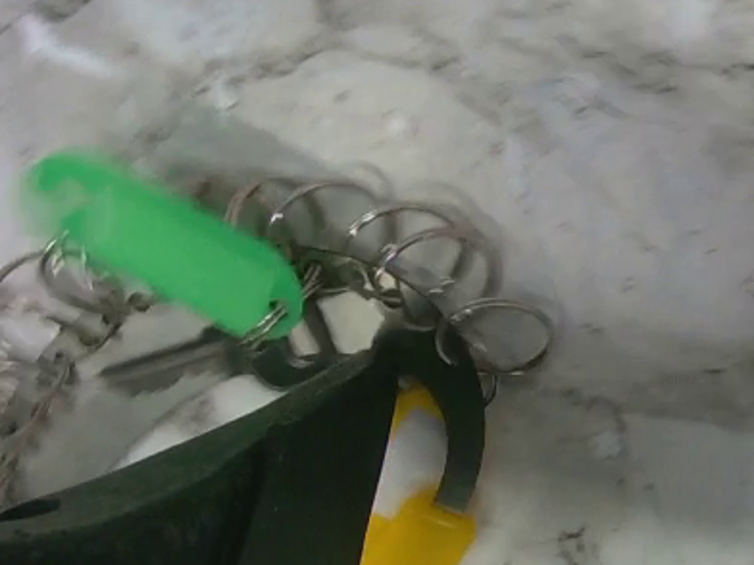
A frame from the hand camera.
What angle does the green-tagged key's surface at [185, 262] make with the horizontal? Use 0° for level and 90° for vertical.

1 degree

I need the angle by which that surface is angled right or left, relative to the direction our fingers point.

left by 5 degrees

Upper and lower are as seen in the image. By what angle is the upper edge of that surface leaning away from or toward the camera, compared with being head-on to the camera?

toward the camera by 23 degrees

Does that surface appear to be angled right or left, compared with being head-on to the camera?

left

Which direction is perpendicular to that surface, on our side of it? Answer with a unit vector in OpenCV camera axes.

(-0.33, 0.36, -0.87)

